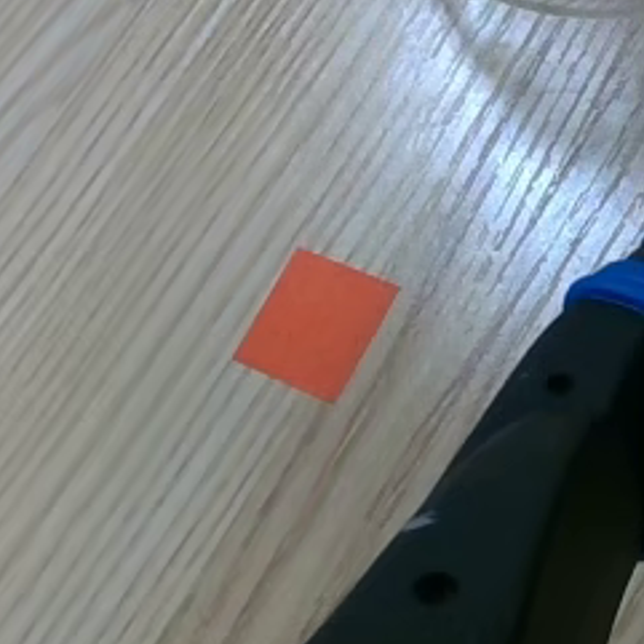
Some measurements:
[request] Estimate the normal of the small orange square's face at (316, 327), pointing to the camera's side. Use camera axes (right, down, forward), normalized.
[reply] (-0.46, -0.29, -0.84)
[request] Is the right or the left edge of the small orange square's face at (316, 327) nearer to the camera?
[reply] right
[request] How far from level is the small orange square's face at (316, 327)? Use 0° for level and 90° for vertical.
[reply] 0°
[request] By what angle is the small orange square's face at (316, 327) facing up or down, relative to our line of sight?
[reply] 19° up
